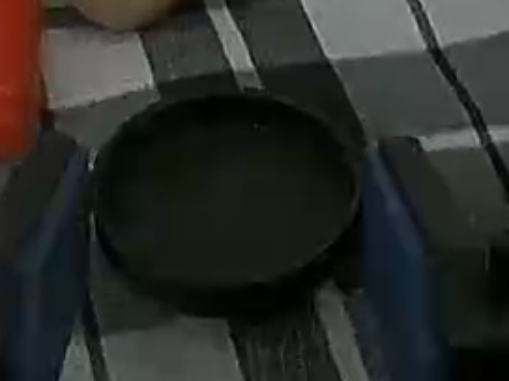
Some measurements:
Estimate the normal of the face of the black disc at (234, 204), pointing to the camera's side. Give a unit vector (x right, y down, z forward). x=-0.01, y=-0.35, z=-0.94
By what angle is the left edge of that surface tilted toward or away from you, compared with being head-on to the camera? 1° away
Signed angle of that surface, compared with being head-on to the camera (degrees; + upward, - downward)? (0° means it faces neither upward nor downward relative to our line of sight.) 20
